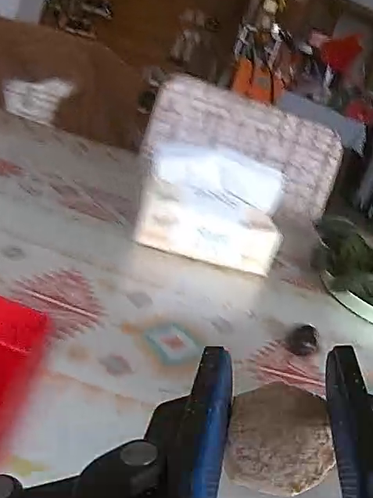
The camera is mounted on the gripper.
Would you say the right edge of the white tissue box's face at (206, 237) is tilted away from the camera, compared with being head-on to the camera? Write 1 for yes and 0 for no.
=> 1
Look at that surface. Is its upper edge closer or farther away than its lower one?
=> Closer
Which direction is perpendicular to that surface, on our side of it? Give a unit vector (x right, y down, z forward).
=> x=0.10, y=0.40, z=-0.91
